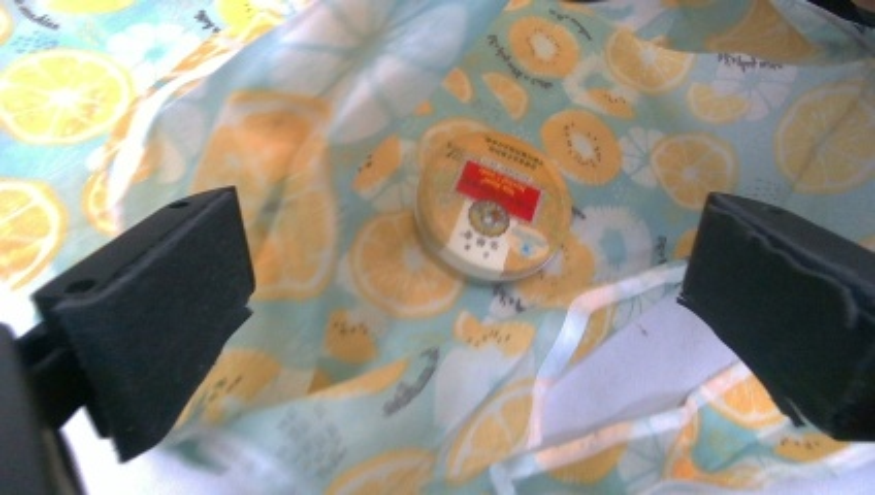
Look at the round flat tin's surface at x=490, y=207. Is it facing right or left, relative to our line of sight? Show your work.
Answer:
Normal (right, down, forward): [0.17, -0.39, -0.90]
Result: Right.
